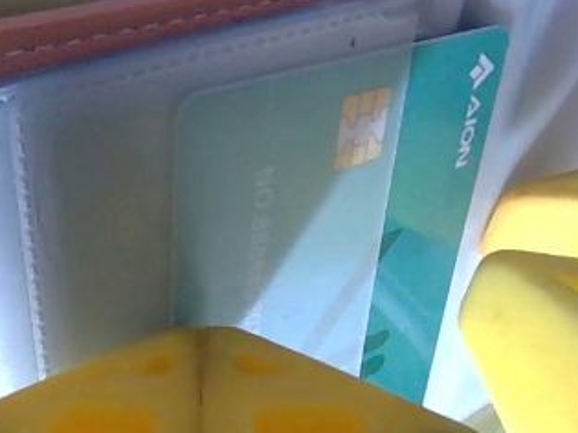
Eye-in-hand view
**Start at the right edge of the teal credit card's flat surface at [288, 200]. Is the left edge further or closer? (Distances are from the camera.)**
Closer

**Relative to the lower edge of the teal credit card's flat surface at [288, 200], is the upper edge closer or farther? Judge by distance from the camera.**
Closer

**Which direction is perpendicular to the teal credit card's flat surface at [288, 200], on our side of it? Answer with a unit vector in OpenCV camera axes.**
x=0.57, y=0.51, z=-0.64

